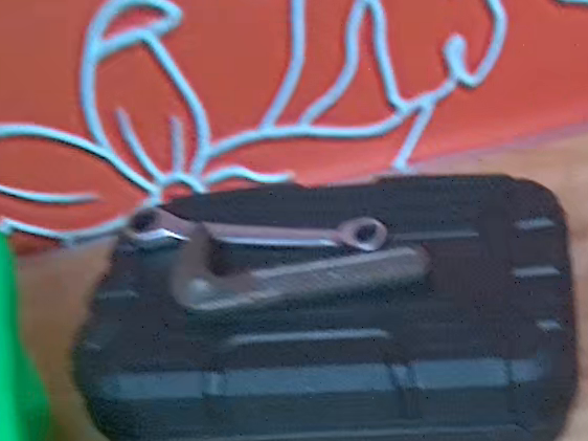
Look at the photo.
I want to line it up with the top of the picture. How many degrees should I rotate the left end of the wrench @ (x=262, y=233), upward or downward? Turn it downward by 3°
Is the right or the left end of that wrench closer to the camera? The right end
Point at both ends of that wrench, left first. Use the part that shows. (x=122, y=225) and (x=388, y=241)
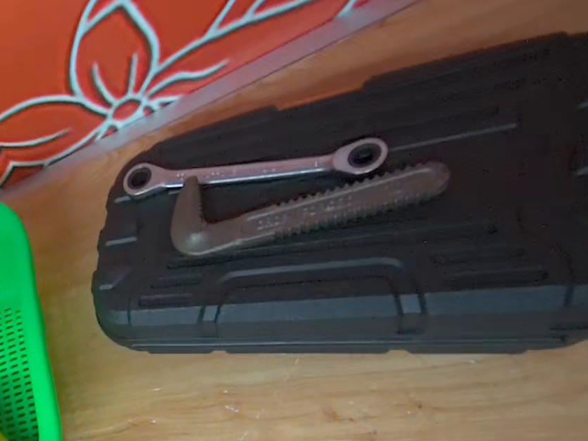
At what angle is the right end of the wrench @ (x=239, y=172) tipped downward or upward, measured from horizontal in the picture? Upward by 6°
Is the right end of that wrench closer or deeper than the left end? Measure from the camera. Closer
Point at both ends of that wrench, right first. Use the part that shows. (x=387, y=157) and (x=123, y=183)
